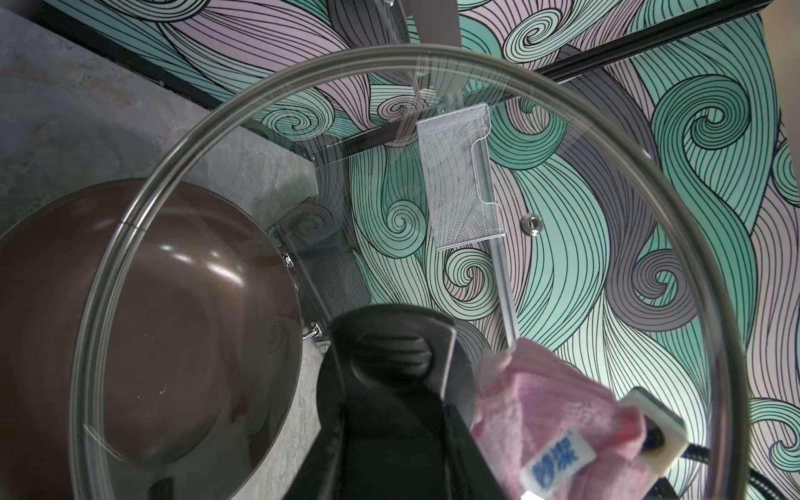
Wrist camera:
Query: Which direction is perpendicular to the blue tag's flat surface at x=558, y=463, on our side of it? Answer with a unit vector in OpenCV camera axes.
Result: x=-0.02, y=-0.36, z=-0.93
